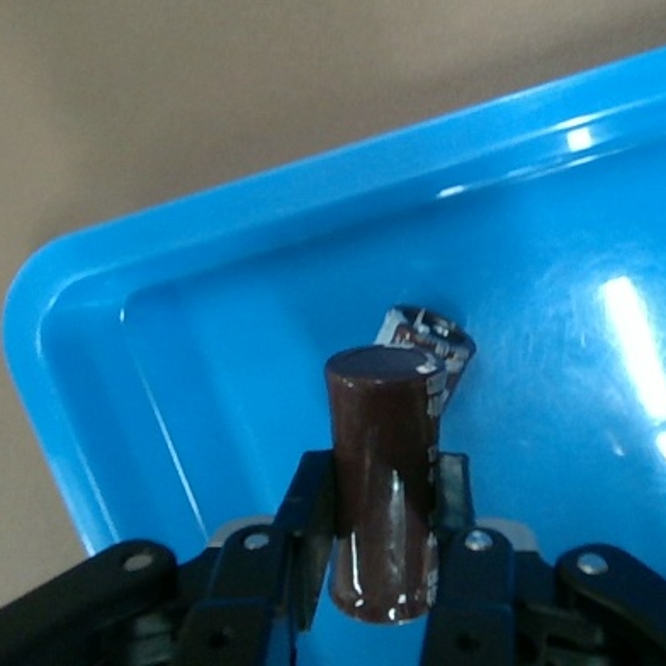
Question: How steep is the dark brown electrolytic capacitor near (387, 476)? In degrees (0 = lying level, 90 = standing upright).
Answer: 7 deg.

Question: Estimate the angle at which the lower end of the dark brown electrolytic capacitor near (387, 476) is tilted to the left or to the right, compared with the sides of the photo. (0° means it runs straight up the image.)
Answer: 0 deg.

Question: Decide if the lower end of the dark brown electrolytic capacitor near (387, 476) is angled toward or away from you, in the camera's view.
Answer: Away.

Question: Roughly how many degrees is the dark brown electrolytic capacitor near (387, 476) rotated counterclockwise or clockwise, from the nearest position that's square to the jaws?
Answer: 2 deg CW.

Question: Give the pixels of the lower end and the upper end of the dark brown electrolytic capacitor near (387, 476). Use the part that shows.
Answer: (387, 622) and (387, 346)

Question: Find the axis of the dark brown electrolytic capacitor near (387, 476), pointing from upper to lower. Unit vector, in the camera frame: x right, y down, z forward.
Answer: (0.01, 0.99, 0.17)

